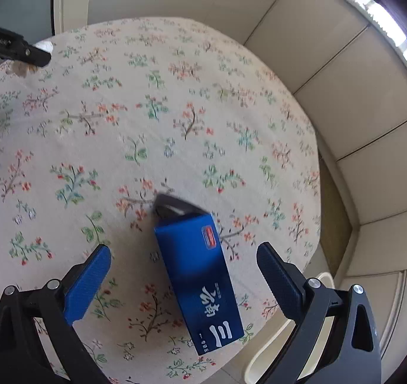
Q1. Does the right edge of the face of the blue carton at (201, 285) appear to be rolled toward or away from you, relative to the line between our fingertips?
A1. away

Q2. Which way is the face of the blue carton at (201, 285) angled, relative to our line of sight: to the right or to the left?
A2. right

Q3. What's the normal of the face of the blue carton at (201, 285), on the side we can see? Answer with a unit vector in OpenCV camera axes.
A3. (0.34, -0.24, -0.91)

